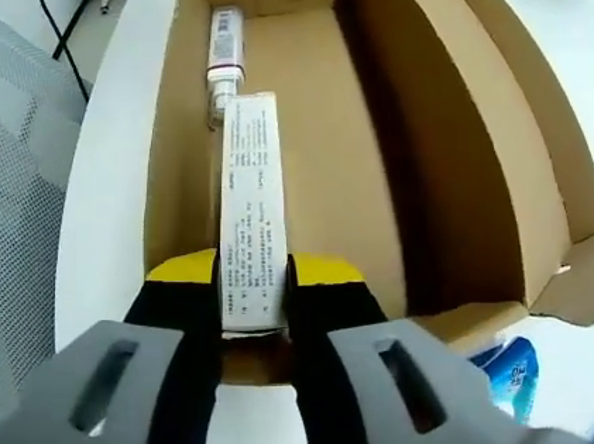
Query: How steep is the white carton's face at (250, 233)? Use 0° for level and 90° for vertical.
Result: 7 deg
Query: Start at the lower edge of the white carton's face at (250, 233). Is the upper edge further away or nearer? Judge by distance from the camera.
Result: Further away
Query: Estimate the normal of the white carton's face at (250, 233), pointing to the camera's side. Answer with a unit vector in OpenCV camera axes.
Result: [0.06, -0.29, -0.96]
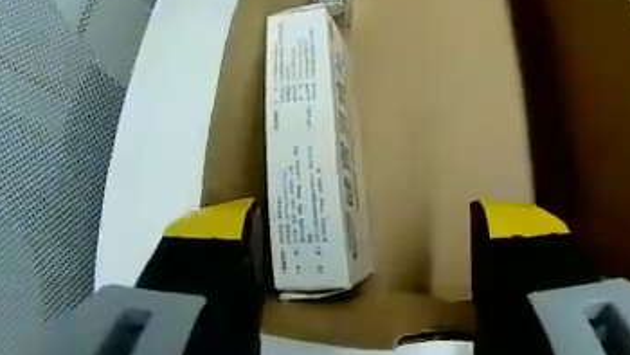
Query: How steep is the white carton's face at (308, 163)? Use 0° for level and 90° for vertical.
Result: 5 deg
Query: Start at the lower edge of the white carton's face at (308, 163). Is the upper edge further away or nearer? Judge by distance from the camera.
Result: Further away
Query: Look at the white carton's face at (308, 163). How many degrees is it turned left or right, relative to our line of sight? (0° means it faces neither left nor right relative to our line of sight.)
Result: 11 deg left
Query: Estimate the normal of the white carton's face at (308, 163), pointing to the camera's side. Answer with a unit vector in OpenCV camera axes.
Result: [-0.18, -0.17, -0.97]
